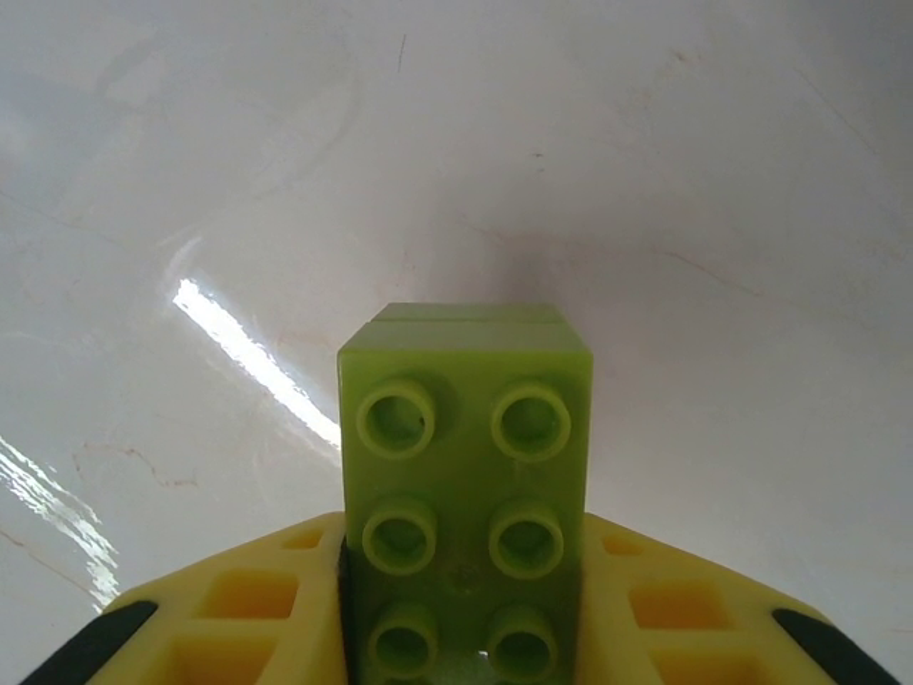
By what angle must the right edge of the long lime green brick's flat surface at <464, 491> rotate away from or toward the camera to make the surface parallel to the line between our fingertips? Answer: Turn it 2 degrees away from the camera.
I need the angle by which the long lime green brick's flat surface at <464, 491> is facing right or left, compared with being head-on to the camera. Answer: 2 degrees left.
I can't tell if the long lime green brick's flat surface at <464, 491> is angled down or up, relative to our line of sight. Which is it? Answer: Down.
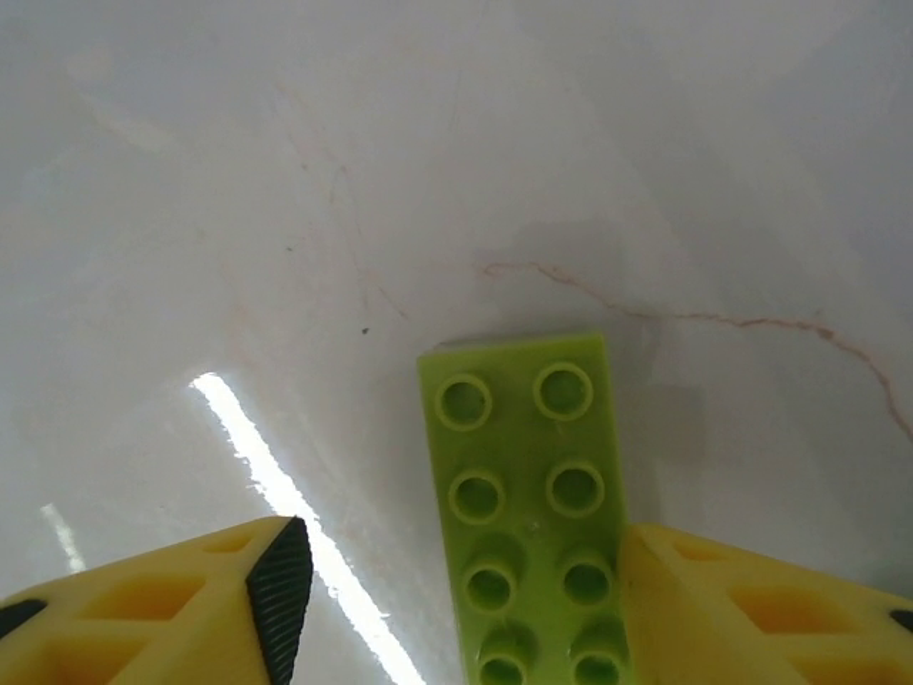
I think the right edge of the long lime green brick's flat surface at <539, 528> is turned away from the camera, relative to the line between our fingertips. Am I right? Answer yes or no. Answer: No.
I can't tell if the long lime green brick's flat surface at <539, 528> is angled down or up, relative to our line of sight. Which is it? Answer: Down.
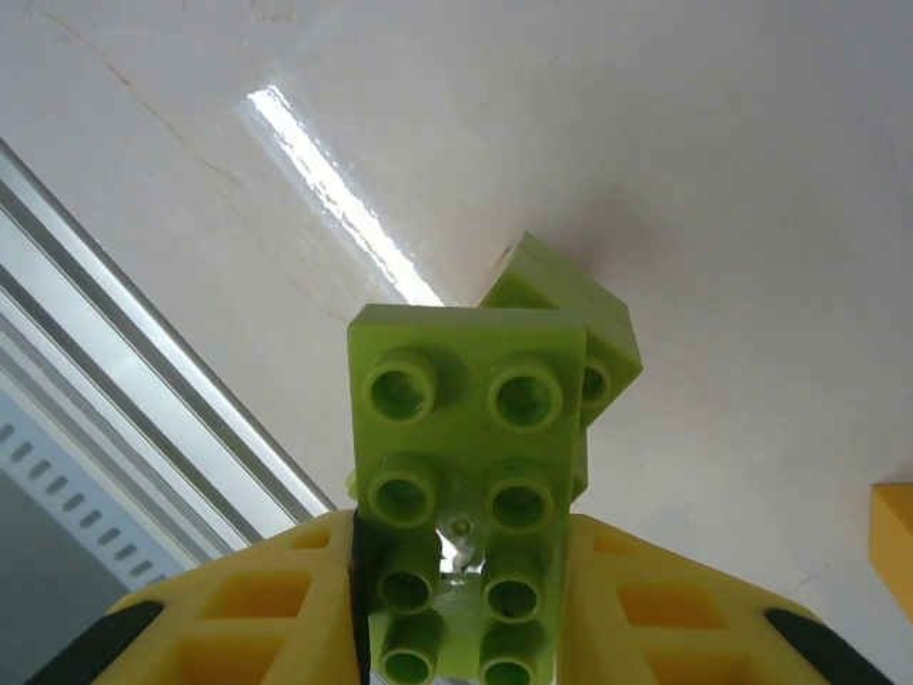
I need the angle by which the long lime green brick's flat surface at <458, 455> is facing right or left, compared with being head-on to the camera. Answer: 5 degrees left.
